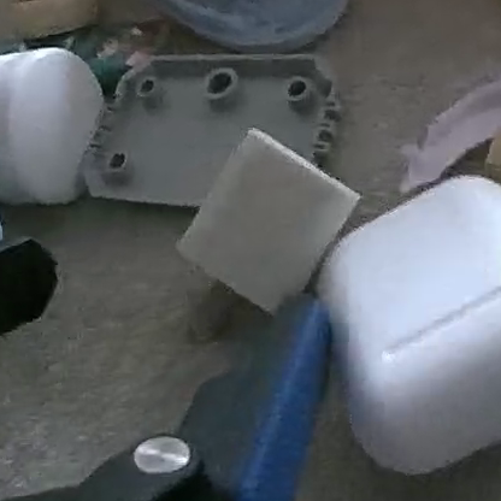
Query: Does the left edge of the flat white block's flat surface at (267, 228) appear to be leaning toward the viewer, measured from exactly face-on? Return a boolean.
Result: False
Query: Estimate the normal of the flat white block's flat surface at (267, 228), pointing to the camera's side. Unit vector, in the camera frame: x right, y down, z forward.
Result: [-0.29, 0.04, -0.96]
